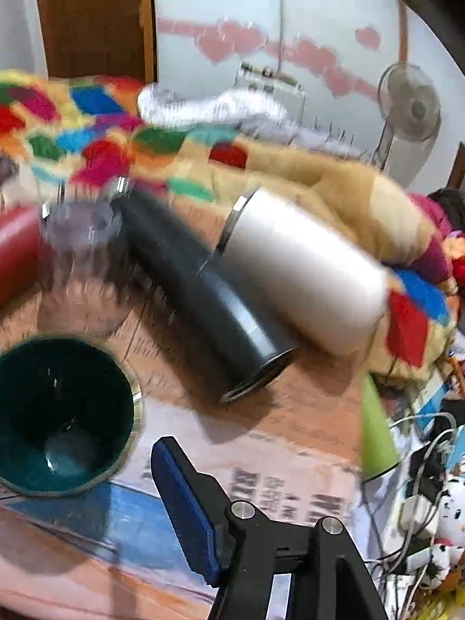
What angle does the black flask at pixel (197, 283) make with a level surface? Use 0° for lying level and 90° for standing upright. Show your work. Ends: upper (115, 191); lower (268, 384)
Axis, lower to upper (right, down, forward): (-0.58, -0.73, 0.37)
Up: (0.28, -0.63, -0.72)
Result: 1°
